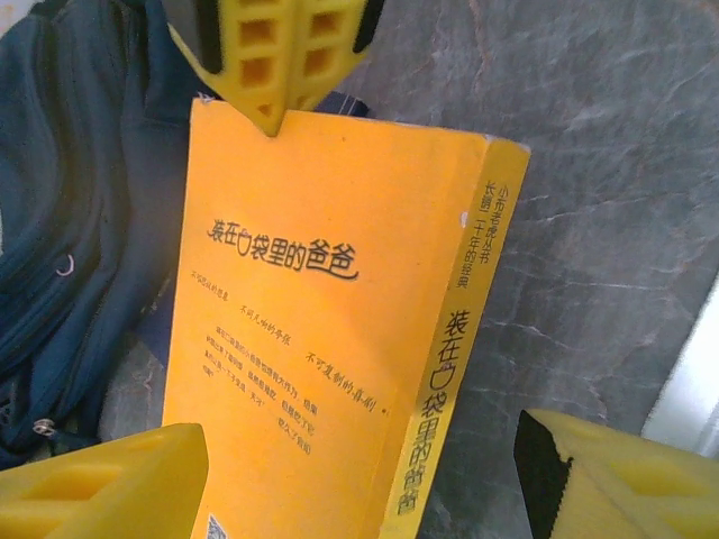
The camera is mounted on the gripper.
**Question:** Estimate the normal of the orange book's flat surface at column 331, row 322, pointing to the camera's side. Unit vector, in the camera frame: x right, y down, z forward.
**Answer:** x=-0.69, y=0.05, z=-0.73

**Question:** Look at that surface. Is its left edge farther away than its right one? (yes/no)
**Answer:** Yes.

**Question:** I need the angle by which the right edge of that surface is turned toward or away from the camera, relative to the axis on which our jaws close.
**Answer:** 43° toward the camera.

